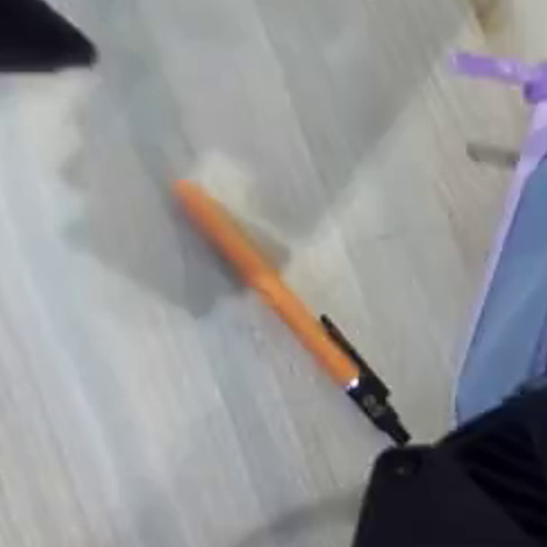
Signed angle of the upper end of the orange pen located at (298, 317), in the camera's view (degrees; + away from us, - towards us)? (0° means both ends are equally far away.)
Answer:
15
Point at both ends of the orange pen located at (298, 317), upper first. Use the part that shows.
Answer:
(176, 183) and (409, 438)
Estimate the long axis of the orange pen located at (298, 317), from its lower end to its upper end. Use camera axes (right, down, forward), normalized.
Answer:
[-0.62, -0.73, 0.31]
